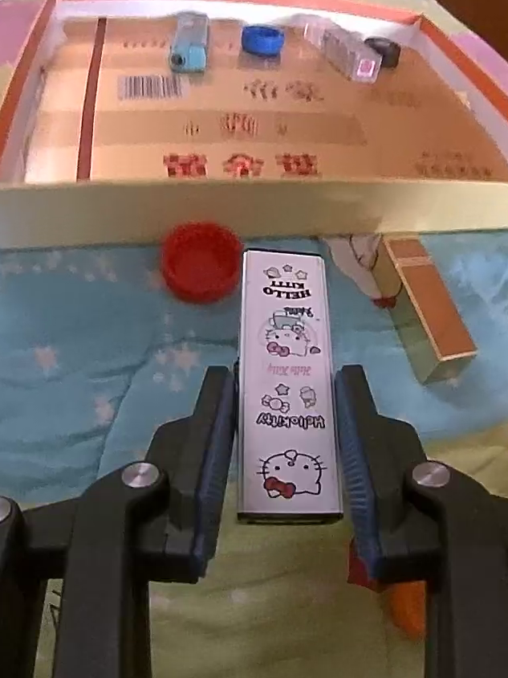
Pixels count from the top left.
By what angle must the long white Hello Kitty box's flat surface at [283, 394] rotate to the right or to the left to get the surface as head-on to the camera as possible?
turn it 7 deg left
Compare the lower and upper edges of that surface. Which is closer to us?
lower
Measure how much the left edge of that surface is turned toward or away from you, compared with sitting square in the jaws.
6 deg toward
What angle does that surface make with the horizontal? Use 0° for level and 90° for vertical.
7 deg
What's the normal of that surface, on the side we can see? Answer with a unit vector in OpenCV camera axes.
(0.07, -0.46, -0.89)
